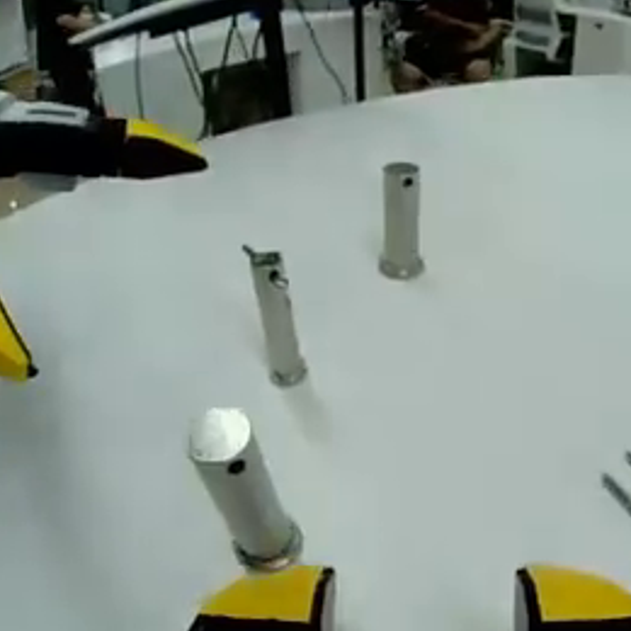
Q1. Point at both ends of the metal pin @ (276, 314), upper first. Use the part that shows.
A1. (263, 242) and (291, 385)

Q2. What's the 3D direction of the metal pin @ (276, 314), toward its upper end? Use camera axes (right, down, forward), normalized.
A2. x=-0.11, y=-0.80, z=-0.59

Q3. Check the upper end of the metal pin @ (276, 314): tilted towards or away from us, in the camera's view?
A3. Towards.

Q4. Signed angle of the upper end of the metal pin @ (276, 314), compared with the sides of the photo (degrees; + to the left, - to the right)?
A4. 11

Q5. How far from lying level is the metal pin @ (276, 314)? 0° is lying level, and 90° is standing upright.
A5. 89 degrees.

